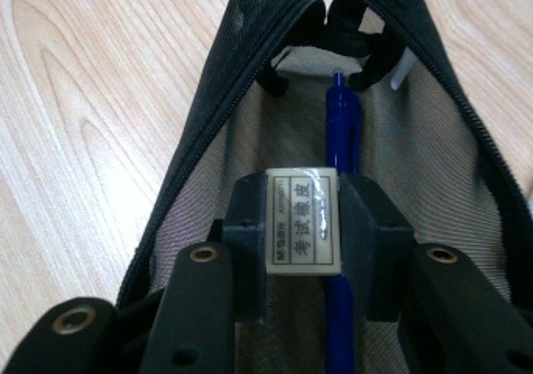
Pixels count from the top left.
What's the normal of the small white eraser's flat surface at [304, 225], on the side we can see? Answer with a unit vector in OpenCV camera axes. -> x=0.00, y=-0.27, z=-0.96
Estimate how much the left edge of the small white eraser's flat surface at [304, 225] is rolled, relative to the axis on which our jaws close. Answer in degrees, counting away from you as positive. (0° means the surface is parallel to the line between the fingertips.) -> 0
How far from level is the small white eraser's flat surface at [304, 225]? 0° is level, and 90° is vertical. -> 4 degrees
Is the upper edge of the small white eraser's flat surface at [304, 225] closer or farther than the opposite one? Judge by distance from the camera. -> farther
